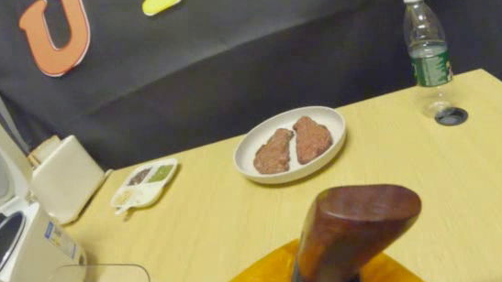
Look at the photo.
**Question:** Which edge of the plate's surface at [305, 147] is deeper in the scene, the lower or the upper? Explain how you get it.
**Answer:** Normal (right, down, forward): [-0.44, -0.76, -0.47]
Result: Upper.

